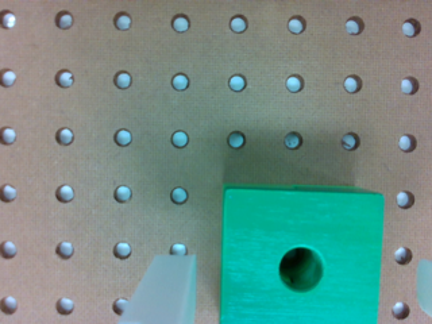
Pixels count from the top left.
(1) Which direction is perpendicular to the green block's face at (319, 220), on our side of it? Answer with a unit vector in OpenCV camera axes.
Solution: [0.02, 0.05, -1.00]
